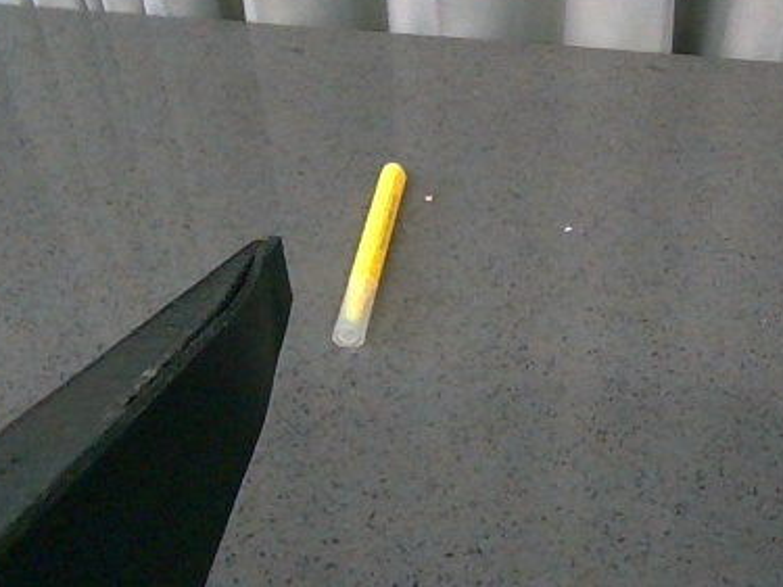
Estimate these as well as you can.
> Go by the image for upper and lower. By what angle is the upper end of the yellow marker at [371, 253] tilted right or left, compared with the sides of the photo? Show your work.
Ends: upper [395, 163]; lower [345, 347]
Result: 15° right
